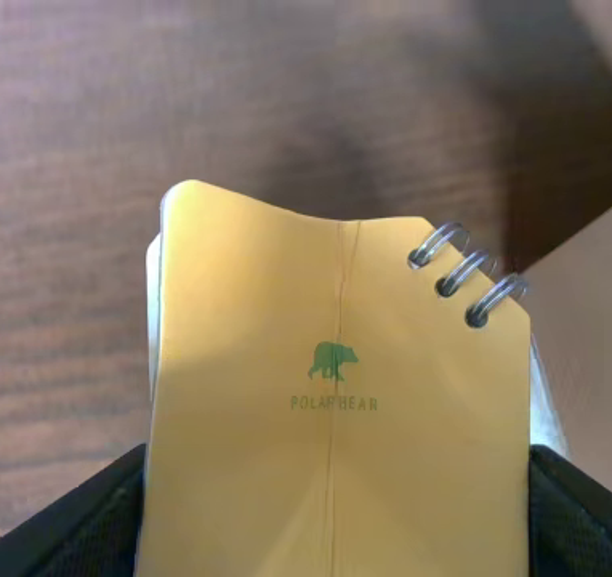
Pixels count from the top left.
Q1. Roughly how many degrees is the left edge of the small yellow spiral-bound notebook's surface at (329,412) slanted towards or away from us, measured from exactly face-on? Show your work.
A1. Normal (right, down, forward): (0.06, -0.22, -0.97)
Result: towards by 6 degrees

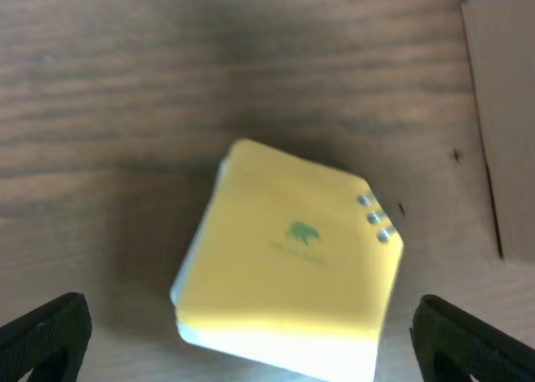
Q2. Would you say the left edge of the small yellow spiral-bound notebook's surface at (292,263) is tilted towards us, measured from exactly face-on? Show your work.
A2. Normal (right, down, forward): (0.14, -0.35, -0.93)
Result: yes

